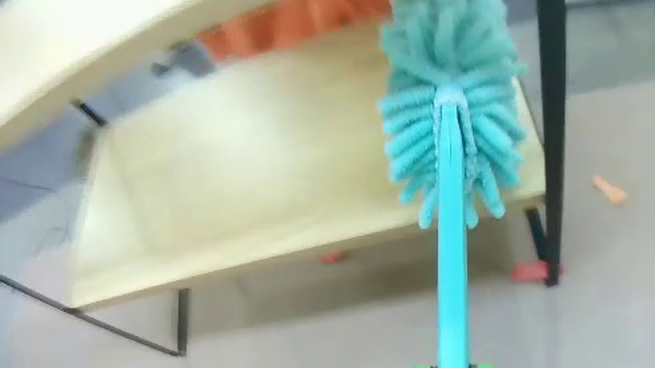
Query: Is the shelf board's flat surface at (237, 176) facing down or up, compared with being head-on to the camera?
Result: up
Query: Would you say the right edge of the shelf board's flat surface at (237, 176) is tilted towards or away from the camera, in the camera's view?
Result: towards
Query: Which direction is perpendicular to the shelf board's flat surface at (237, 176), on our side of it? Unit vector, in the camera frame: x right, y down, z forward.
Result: x=-0.39, y=-0.50, z=-0.78
